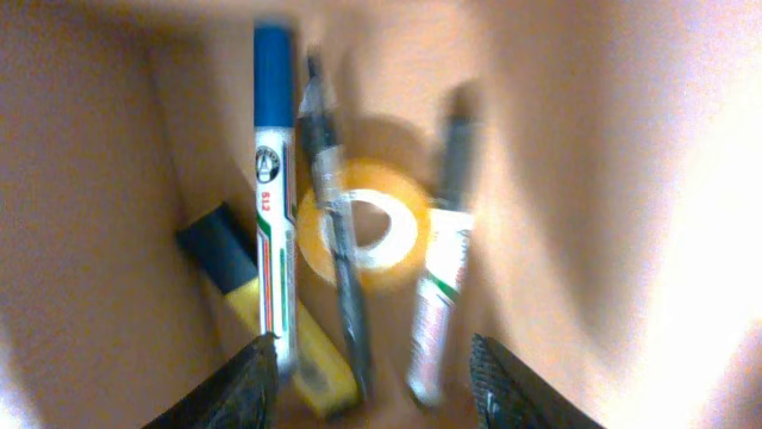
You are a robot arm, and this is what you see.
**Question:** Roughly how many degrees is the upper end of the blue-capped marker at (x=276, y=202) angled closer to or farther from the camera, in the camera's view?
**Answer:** closer to the camera by 4 degrees

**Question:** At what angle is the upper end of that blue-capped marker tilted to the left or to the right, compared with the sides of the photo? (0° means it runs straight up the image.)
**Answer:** to the left by 1 degree

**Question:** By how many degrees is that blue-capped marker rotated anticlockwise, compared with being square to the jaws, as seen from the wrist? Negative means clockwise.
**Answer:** 0

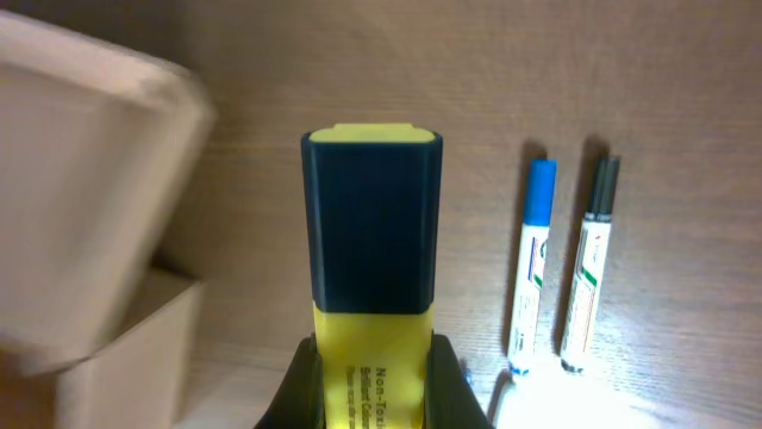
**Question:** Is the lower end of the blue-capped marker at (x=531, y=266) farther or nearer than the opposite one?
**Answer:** farther

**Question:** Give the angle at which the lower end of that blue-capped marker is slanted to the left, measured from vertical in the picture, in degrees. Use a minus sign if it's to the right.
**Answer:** 8

